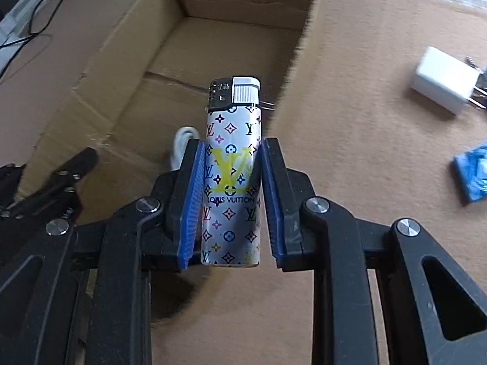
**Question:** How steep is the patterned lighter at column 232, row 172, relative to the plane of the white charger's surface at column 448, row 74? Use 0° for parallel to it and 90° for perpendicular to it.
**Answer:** 12°.

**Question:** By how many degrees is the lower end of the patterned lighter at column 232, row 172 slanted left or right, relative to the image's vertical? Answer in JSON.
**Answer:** {"direction": "left", "degrees": 2}

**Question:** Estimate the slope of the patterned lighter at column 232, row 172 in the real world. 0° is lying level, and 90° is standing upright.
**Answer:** 13°.

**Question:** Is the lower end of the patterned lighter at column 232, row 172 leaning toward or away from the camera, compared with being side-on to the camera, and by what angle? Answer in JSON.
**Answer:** {"direction": "toward", "degrees": 4}

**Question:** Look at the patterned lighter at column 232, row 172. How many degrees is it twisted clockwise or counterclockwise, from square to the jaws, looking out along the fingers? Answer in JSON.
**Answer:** {"direction": "clockwise", "degrees": 2}

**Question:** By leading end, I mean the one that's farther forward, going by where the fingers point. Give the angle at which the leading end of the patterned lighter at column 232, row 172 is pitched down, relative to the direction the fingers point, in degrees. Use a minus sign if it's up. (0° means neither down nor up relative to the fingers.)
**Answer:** -52

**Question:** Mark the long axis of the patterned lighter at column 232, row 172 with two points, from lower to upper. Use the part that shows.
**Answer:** column 229, row 266 and column 234, row 76

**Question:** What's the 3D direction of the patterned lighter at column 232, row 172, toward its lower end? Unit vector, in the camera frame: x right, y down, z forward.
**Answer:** (-0.02, 1.00, -0.03)

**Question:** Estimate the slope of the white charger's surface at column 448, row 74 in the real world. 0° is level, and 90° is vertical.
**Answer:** 2°.

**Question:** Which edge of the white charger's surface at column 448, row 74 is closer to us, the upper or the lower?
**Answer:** Lower.

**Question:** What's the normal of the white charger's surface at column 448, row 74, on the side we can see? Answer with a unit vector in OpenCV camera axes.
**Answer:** (-0.28, -0.25, -0.93)

